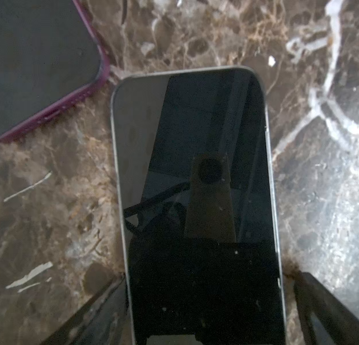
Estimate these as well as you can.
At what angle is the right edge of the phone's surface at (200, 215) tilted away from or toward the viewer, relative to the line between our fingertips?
0°

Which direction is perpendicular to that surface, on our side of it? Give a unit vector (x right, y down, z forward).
(-0.17, 0.02, -0.99)

